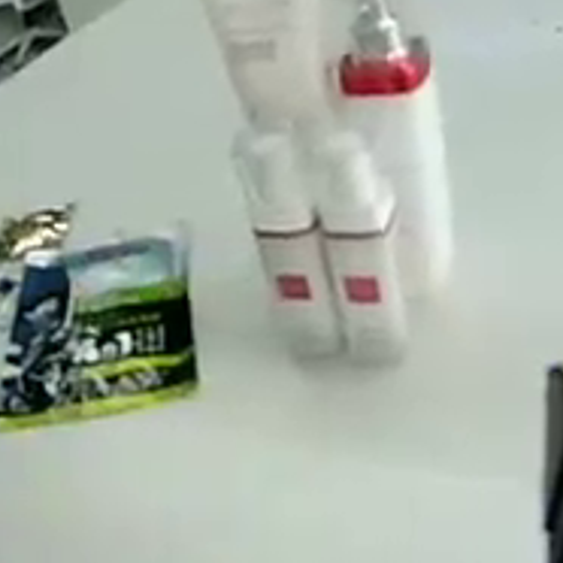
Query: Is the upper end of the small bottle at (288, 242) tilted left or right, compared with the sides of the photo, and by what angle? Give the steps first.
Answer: Ends: upper (258, 127); lower (317, 356)
Result: 14° left
